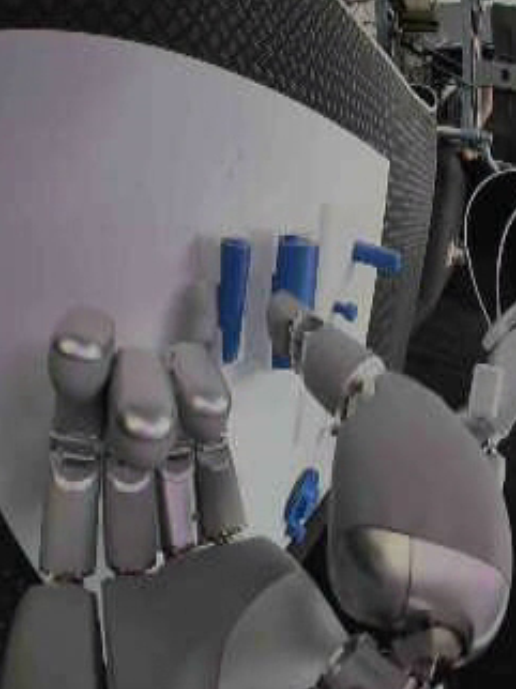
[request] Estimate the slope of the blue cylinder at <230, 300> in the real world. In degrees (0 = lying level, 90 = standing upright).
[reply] 7°.
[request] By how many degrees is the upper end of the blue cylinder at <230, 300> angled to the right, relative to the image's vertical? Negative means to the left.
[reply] 2
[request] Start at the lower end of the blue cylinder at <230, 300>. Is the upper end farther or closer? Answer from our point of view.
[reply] Closer.
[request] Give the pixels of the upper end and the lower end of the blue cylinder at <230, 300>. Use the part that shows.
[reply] <233, 238> and <228, 362>
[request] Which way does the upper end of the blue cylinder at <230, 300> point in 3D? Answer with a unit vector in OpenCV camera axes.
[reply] (0.09, -0.86, -0.50)
